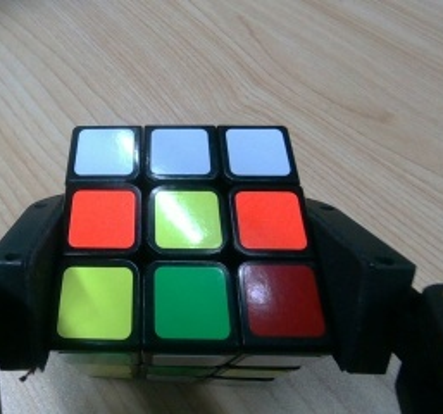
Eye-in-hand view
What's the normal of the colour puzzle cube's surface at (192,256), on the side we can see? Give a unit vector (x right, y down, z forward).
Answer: (0.15, -0.47, -0.87)
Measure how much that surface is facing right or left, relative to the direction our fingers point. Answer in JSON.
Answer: {"direction": "left", "degrees": 4}
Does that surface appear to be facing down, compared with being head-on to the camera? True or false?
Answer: False.
